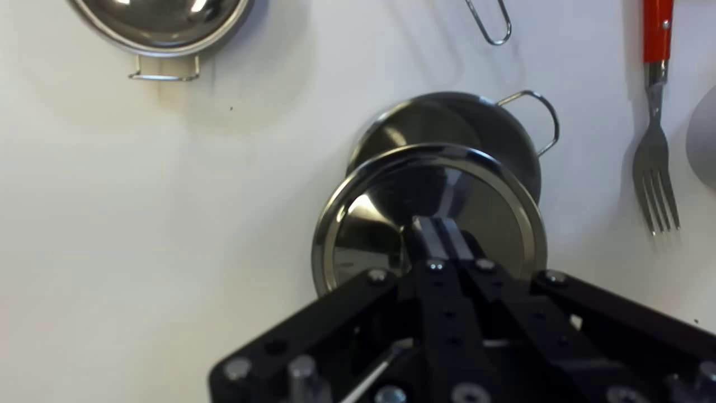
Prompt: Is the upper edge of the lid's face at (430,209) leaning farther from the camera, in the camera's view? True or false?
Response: false

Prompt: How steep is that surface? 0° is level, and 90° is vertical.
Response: 5°

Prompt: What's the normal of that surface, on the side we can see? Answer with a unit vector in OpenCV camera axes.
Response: [-0.01, 0.15, -0.99]

